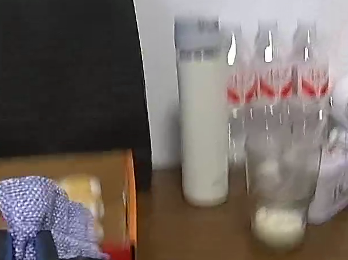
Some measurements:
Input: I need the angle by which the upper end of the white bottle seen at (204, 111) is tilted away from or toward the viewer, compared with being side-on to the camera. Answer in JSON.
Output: {"direction": "toward", "degrees": 13}
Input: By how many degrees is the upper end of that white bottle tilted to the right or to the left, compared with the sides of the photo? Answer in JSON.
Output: {"direction": "left", "degrees": 1}
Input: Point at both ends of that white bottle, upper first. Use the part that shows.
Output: (199, 16) and (203, 206)
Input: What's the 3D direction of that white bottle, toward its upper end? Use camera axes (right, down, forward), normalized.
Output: x=-0.02, y=-0.97, z=-0.25
